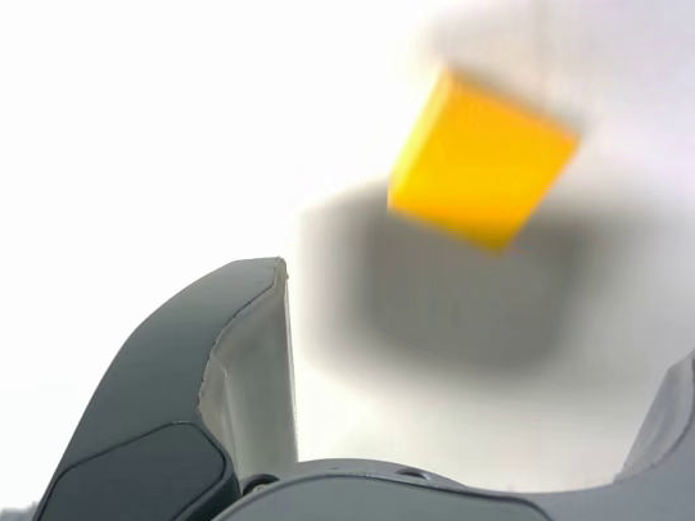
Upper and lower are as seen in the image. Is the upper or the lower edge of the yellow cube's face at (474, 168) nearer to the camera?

the upper edge

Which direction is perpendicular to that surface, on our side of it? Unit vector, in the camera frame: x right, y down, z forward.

x=-0.07, y=0.42, z=-0.91

